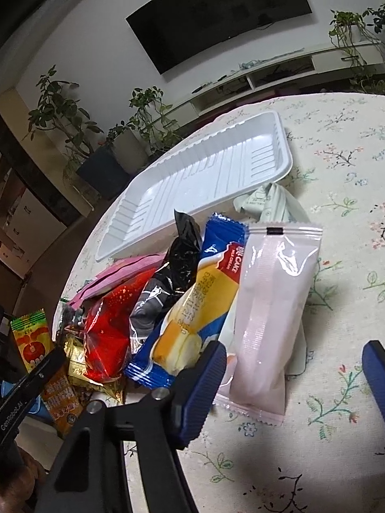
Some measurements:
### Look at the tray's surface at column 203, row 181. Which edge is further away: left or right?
the left edge

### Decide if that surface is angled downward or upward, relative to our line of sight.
upward

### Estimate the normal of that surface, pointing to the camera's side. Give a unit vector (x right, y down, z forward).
(-0.58, -0.57, -0.58)

